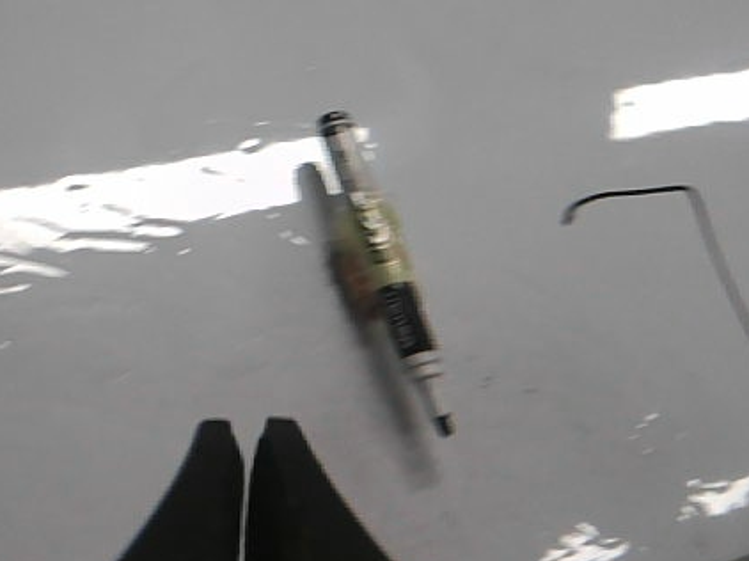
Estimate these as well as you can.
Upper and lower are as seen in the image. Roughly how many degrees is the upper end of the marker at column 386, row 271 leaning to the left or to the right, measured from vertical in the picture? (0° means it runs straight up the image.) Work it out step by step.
Ends: upper column 330, row 112; lower column 446, row 436
Result: left by 20°
